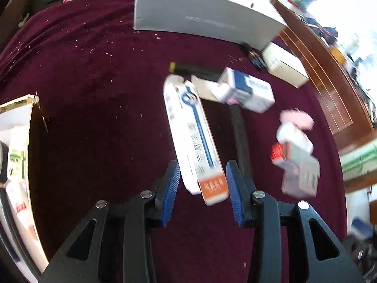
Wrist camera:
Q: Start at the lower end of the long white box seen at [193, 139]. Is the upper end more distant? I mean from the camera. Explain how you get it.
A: Ends: upper [174, 73]; lower [213, 204]
Axis, lower to upper (right, down, forward): x=-0.27, y=-0.94, z=0.21
Result: Yep
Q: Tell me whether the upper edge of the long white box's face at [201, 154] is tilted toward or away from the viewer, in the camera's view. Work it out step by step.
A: Normal (right, down, forward): x=0.25, y=-0.27, z=-0.93
Result: Away
